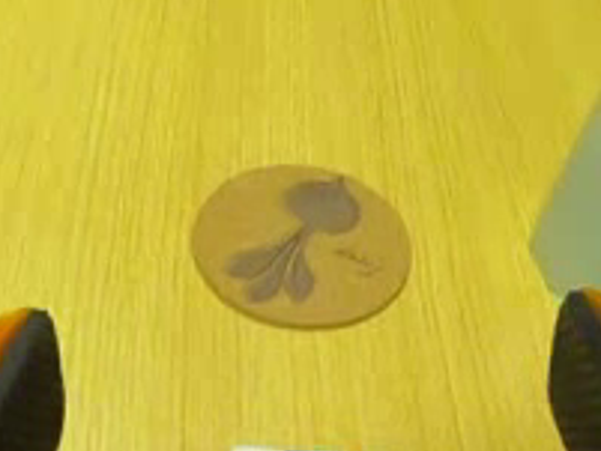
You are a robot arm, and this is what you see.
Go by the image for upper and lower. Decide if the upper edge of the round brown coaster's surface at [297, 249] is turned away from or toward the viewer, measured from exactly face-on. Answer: Away
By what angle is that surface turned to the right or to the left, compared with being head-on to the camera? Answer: Right by 11°
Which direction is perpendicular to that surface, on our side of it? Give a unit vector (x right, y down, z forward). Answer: [0.16, -0.56, -0.81]
